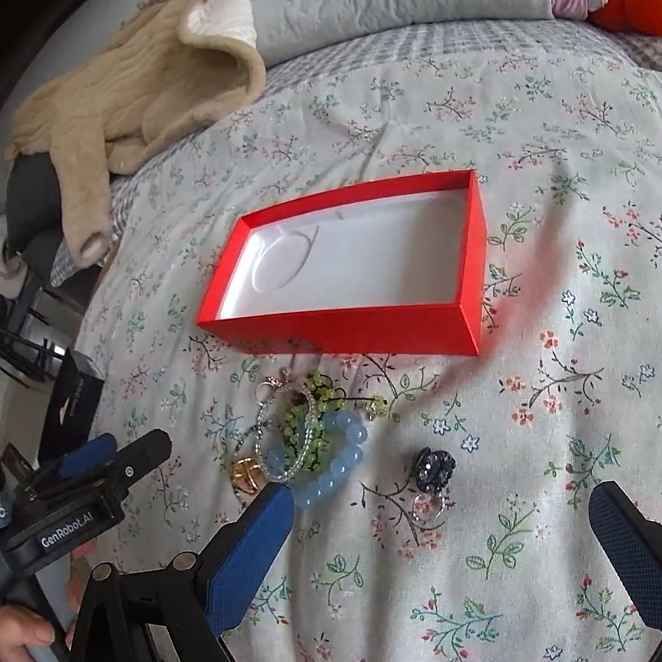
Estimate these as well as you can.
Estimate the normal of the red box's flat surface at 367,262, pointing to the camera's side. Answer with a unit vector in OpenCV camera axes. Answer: (-0.55, -0.41, -0.73)
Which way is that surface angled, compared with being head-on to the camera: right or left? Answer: Left.
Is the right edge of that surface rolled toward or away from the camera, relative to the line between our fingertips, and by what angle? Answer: Toward by 17 degrees.
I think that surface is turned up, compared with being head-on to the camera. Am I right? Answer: Yes.
